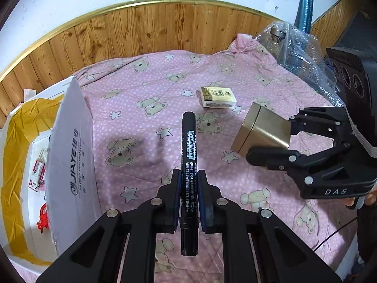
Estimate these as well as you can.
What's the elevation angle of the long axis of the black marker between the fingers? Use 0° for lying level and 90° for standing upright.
8°
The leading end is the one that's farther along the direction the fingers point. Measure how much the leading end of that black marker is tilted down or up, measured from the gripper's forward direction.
up by 48°
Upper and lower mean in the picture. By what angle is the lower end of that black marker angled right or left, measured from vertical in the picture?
0°
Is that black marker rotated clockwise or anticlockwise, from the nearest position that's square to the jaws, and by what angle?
0°
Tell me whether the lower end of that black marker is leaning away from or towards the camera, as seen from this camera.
towards the camera
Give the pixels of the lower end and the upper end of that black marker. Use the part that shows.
(189,256) and (189,111)
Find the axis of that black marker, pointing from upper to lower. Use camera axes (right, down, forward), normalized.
[0.00, 0.91, -0.42]
